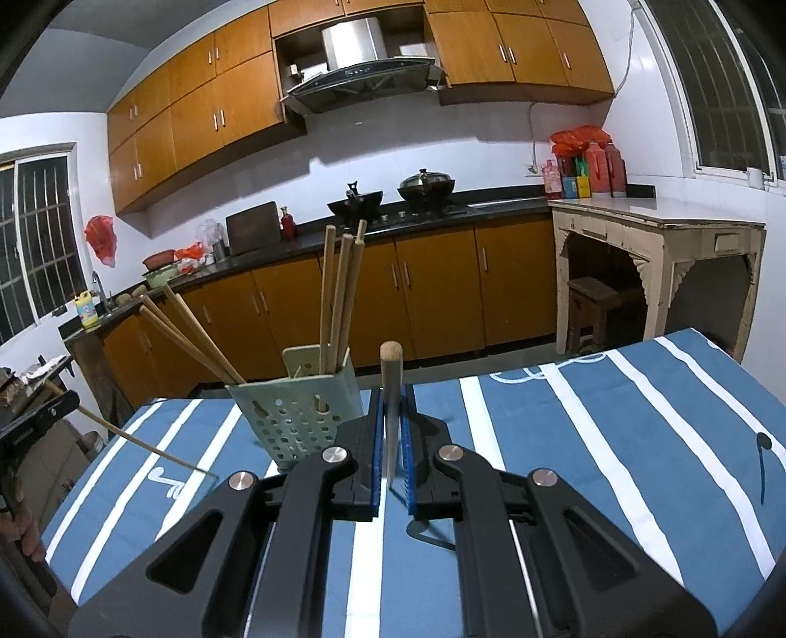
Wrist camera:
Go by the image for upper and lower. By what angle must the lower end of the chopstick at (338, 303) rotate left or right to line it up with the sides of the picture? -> Turn it 7 degrees right.
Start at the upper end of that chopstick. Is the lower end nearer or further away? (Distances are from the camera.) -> Further away.
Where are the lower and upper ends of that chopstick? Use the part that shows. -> (331, 373) and (348, 233)
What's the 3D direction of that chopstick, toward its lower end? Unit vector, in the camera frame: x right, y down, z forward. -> (-0.20, 0.82, 0.54)
